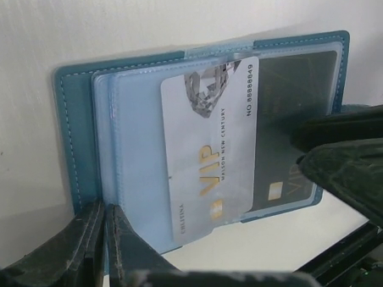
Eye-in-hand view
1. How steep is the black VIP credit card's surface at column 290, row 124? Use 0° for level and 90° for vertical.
8 degrees
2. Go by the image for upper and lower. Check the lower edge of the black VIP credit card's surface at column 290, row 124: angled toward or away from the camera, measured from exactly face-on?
Away from the camera
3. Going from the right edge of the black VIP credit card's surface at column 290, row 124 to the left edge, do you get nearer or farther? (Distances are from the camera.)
Nearer
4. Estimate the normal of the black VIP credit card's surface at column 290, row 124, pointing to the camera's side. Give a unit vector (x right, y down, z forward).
(0.52, 0.26, -0.81)
